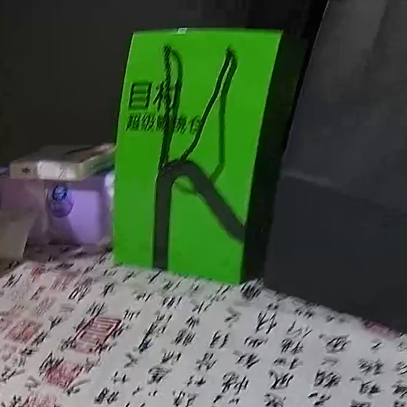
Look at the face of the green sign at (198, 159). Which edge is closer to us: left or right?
Right
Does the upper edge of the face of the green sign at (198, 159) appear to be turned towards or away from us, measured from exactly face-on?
Towards
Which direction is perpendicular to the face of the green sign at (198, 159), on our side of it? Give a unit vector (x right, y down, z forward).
(-0.42, 0.24, -0.87)
